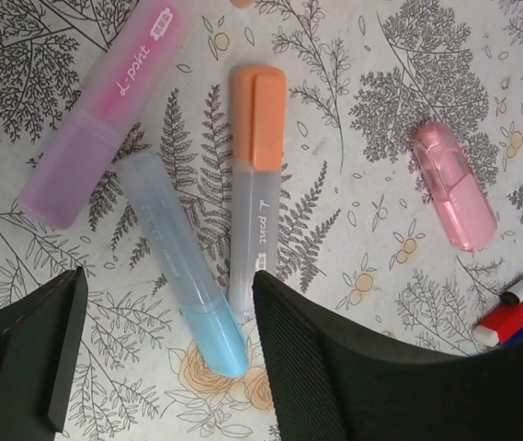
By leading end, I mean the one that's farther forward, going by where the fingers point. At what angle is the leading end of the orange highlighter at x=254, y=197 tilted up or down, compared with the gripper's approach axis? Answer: up by 55°
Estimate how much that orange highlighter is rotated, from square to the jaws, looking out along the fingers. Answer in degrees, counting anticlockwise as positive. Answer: -1
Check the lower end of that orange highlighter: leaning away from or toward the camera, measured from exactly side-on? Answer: away
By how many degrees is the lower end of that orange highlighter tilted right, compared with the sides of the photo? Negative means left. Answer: -4
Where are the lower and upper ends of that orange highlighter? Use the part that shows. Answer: x=244, y=322 and x=263, y=66
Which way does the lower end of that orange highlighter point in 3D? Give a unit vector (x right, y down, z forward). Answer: (-0.07, 0.97, 0.23)
